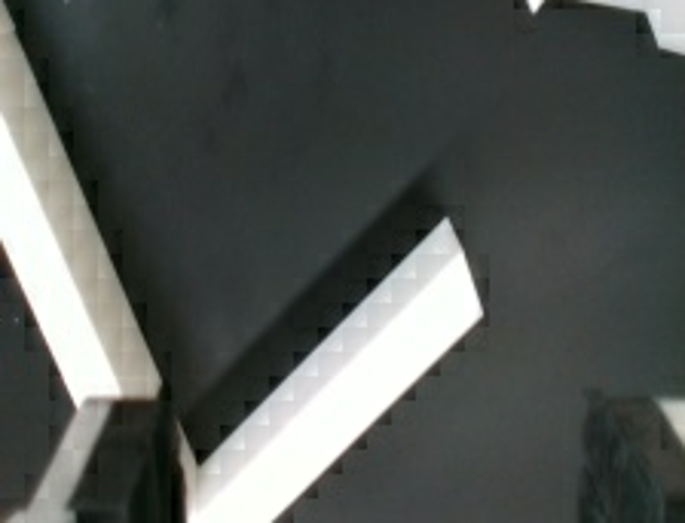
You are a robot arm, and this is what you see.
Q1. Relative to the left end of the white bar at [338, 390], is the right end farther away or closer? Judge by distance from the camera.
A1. Closer

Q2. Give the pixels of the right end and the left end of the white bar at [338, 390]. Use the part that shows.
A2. [469, 273] and [196, 519]

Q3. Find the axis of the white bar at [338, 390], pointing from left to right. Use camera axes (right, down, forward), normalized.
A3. [0.88, -0.45, -0.15]

